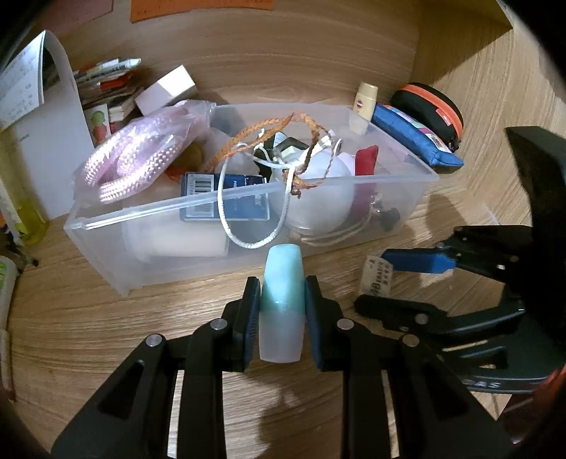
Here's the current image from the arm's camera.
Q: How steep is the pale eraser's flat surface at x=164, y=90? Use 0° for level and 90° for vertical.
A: 75°
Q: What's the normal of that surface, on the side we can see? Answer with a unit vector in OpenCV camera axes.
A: [0.31, 0.52, -0.79]
